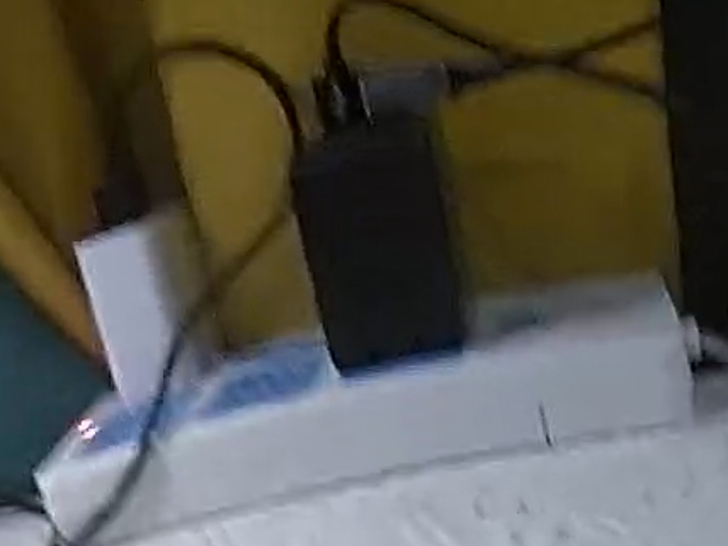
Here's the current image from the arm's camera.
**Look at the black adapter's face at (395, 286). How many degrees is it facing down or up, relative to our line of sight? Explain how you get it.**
Normal (right, down, forward): x=-0.23, y=0.33, z=-0.92
Result: down by 20°

